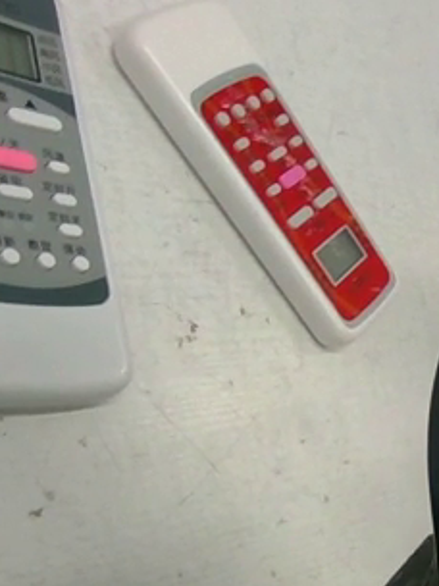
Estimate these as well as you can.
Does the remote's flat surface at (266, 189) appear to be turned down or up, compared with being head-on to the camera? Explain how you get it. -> Normal (right, down, forward): [0.54, -0.31, -0.78]
Result: up
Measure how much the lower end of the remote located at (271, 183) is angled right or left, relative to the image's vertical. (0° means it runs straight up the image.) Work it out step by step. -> Ends: lower (367, 328); upper (154, 6)
Result: right by 33 degrees
